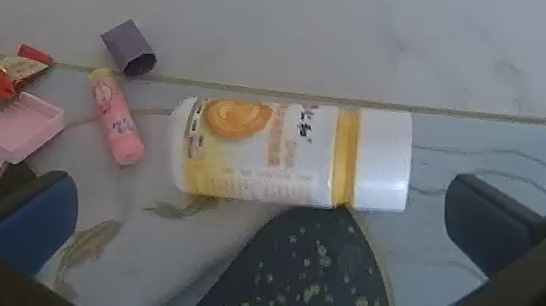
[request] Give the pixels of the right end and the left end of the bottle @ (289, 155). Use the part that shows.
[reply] (410, 164) and (168, 143)
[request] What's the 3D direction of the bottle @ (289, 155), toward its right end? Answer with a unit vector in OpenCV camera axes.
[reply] (0.98, 0.09, -0.17)
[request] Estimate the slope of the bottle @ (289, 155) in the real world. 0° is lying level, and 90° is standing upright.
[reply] 0°
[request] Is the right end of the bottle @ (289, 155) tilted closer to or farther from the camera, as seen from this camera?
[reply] closer to the camera
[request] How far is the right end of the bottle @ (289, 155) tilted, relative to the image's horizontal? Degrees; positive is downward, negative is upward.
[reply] 5
